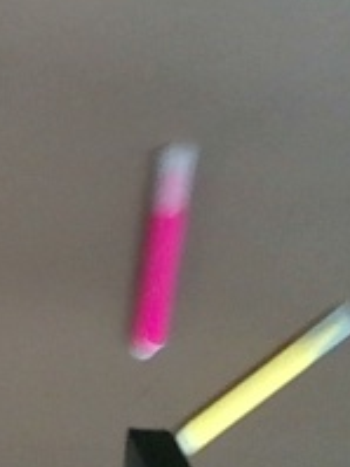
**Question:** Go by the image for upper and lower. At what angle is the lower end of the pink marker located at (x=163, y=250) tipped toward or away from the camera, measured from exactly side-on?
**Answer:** away from the camera by 29°

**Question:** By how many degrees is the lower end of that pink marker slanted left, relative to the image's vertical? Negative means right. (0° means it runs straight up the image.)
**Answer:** 9

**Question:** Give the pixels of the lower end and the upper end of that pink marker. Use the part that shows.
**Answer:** (x=146, y=359) and (x=179, y=142)

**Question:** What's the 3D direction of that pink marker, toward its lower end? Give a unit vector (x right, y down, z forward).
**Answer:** [-0.15, 0.87, 0.46]

